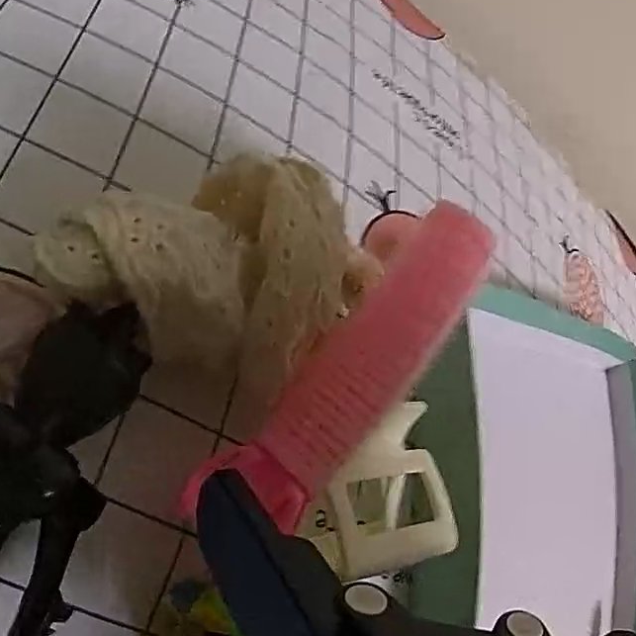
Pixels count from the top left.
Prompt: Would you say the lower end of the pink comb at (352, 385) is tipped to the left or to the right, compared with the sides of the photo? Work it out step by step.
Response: Ends: lower (215, 543); upper (469, 213)
Result: left

